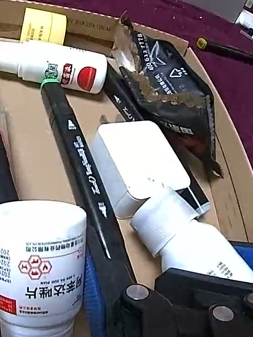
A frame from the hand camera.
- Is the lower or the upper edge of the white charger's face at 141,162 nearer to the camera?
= Lower
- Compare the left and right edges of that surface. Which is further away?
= Right
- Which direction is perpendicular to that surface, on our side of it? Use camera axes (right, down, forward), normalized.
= x=0.43, y=-0.53, z=-0.73
